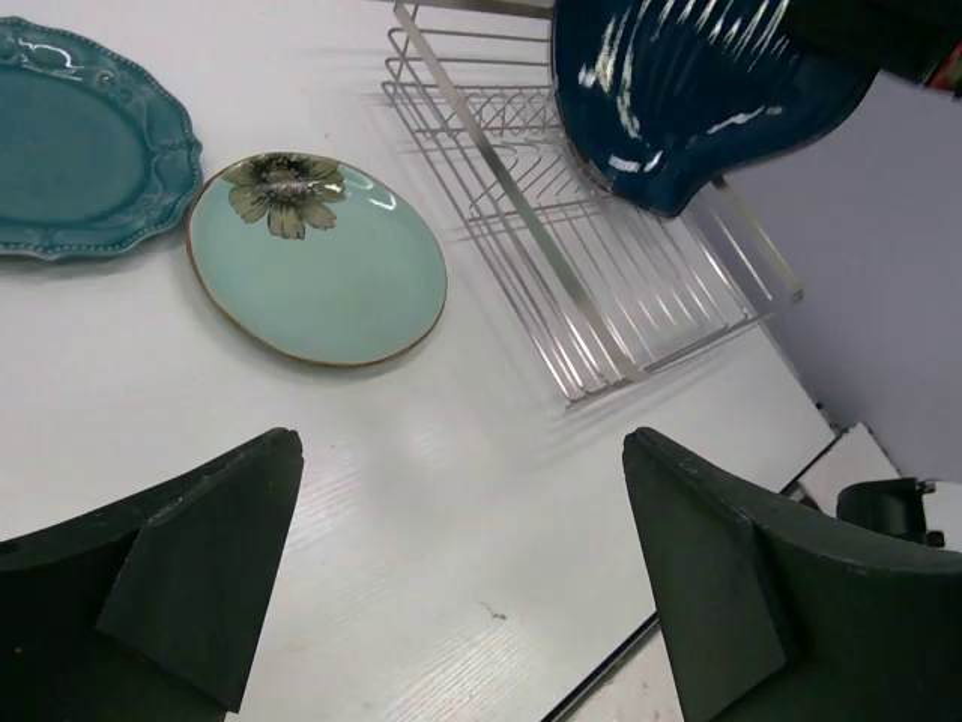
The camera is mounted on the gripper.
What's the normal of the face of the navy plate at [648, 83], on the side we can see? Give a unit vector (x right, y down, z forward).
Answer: x=0.08, y=0.18, z=-0.98
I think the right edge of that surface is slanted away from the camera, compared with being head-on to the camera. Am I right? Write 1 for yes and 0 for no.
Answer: 1
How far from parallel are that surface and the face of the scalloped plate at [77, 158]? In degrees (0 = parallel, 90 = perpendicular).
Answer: 45°
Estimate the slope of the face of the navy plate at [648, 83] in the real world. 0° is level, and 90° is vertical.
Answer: 46°
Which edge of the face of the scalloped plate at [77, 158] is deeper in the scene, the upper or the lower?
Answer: upper
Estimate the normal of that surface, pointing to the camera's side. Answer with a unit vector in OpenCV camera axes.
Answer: x=0.46, y=-0.44, z=-0.77
